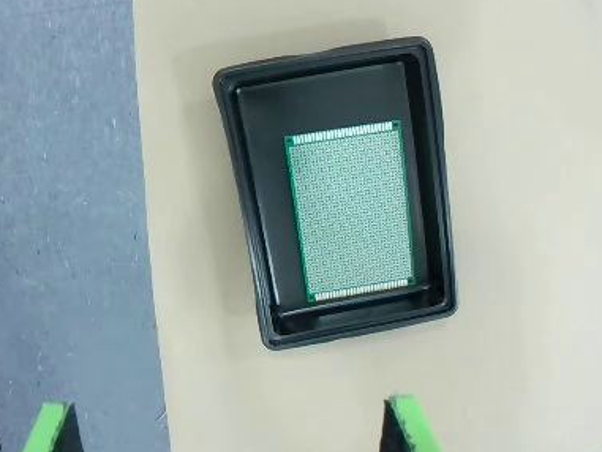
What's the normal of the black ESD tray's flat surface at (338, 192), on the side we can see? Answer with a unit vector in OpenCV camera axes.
x=0.10, y=0.27, z=-0.96
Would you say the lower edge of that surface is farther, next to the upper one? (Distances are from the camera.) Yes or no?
Yes.
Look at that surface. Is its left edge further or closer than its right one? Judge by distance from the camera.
Closer.
